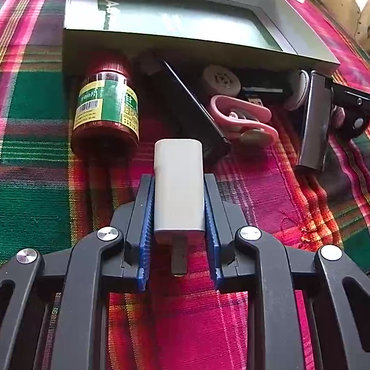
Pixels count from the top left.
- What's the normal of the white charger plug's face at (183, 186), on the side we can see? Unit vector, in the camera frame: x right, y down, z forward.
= [0.10, -0.47, -0.88]
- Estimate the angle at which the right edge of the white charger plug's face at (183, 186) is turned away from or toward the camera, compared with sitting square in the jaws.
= away from the camera by 3°
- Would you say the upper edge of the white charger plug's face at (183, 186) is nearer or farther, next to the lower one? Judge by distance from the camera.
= farther
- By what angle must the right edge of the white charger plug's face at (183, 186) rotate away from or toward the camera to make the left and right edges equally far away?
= turn it toward the camera by 6°
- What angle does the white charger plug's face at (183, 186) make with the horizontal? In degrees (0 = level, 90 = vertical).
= 13°
